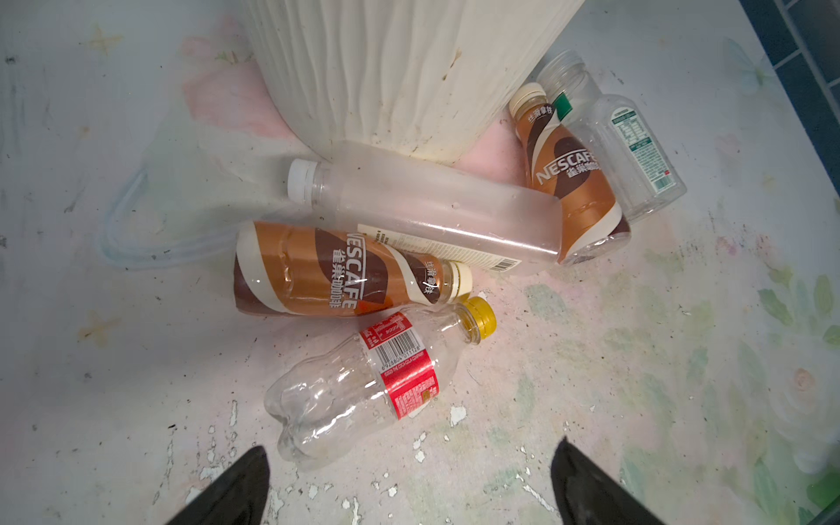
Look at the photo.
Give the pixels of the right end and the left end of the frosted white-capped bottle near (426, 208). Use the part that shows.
(562, 243) and (288, 174)
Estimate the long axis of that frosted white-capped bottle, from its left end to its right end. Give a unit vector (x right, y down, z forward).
x=0.96, y=0.20, z=0.19
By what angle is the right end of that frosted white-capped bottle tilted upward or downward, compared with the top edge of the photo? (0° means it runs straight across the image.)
14° downward.
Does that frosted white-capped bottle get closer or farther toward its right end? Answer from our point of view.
Farther.
